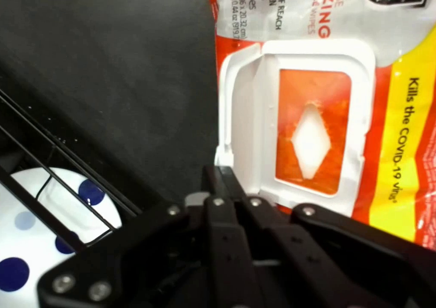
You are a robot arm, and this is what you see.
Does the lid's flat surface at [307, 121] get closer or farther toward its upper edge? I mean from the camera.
closer

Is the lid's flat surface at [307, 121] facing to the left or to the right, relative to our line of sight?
to the left

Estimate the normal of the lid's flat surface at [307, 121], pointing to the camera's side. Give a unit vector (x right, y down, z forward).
[-0.43, 0.23, -0.87]

